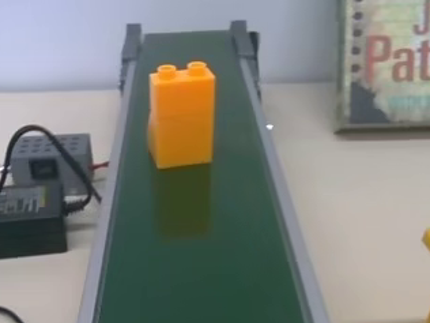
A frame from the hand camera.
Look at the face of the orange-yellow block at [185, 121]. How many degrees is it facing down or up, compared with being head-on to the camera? 22 degrees down
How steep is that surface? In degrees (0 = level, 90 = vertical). 89 degrees
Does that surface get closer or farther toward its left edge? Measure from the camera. closer
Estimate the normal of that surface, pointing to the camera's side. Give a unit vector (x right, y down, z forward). (0.23, 0.43, -0.87)
